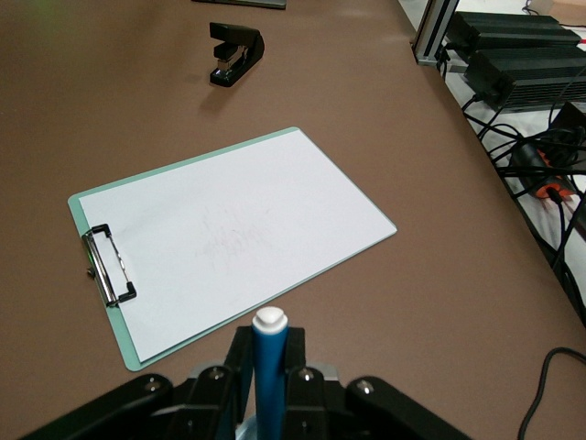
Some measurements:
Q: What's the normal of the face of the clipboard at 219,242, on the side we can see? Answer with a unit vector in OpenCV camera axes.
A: (0.11, -0.64, -0.76)
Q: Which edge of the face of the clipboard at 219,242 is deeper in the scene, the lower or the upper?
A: The upper edge.
